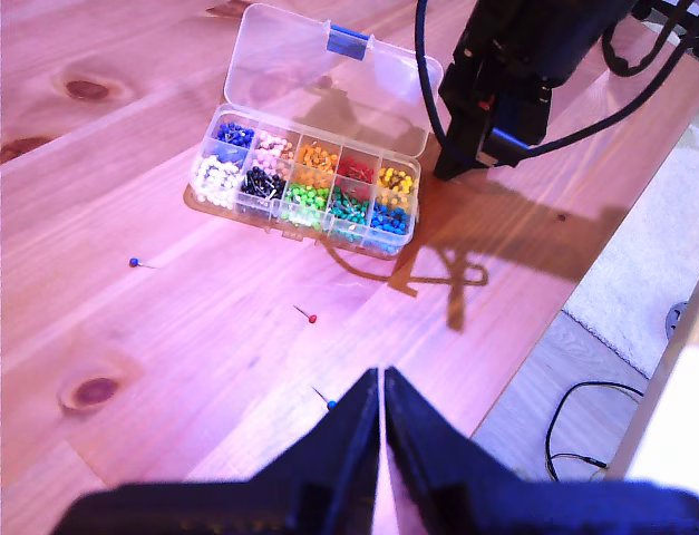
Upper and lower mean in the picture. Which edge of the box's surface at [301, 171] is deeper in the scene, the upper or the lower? Upper.
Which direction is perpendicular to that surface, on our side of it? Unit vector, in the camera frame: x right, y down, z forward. [0.21, -0.57, -0.79]
